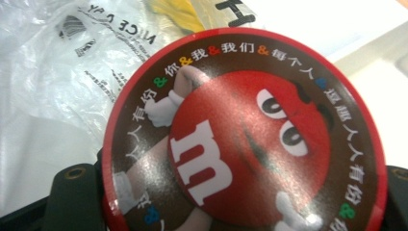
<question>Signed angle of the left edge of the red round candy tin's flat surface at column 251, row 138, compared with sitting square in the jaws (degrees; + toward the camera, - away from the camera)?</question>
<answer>0</answer>
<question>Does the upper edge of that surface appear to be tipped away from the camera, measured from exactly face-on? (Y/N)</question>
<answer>Y</answer>
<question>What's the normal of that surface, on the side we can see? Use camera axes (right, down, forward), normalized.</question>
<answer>[0.01, -0.29, -0.96]</answer>
